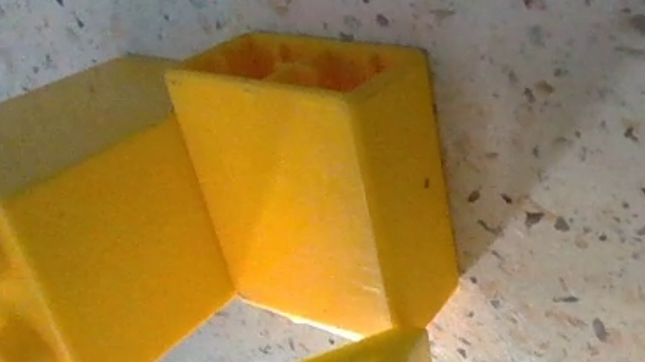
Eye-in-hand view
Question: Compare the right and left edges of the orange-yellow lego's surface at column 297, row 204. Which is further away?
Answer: the left edge

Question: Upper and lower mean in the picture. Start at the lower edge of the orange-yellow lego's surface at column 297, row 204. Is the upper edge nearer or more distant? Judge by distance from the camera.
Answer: nearer

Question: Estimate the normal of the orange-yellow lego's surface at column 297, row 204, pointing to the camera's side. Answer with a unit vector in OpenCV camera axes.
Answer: [-0.63, 0.48, -0.60]

